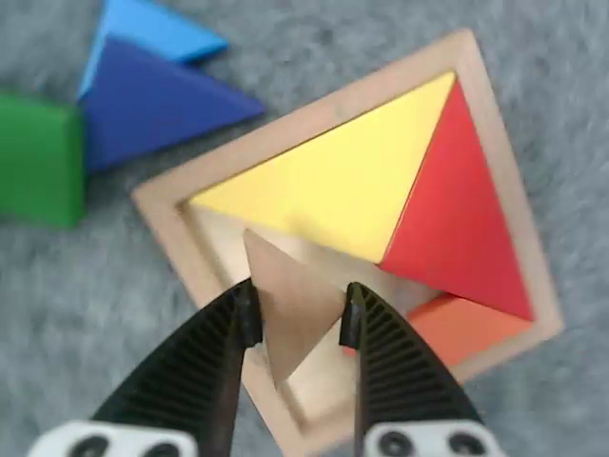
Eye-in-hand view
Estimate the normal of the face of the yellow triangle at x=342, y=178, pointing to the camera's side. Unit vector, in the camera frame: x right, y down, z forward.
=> [0.08, 0.15, -0.98]
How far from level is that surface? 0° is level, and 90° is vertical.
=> 5°
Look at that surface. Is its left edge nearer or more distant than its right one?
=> Nearer
